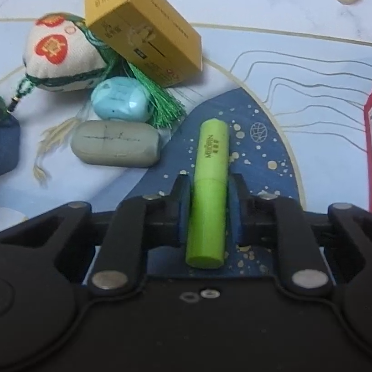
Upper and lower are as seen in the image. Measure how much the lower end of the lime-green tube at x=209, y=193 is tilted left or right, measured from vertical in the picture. 3 degrees left.
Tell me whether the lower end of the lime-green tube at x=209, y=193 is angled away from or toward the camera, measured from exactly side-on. Toward.
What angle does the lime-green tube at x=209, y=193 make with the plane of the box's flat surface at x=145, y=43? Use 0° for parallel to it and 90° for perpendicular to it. 75 degrees.
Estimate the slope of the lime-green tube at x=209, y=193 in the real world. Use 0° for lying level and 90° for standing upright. 15 degrees.
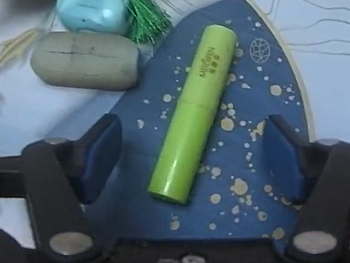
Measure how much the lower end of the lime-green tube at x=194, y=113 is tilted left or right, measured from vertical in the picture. 18 degrees left.
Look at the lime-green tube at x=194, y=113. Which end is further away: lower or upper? Upper.
